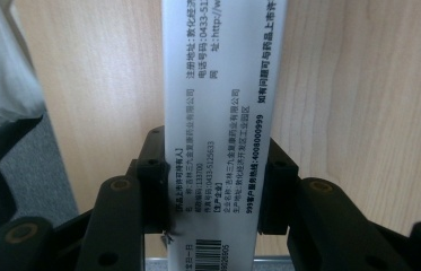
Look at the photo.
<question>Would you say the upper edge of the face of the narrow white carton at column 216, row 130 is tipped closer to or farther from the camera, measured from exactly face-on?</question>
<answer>closer to the camera</answer>
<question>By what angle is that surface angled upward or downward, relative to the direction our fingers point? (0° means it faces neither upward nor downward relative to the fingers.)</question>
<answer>1° downward</answer>
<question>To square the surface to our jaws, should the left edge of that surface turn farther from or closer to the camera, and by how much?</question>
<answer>turn it 3° closer to the camera</answer>
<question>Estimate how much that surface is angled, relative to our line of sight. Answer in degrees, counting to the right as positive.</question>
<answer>5</answer>
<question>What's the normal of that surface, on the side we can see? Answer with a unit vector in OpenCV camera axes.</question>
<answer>x=0.06, y=0.32, z=-0.95</answer>
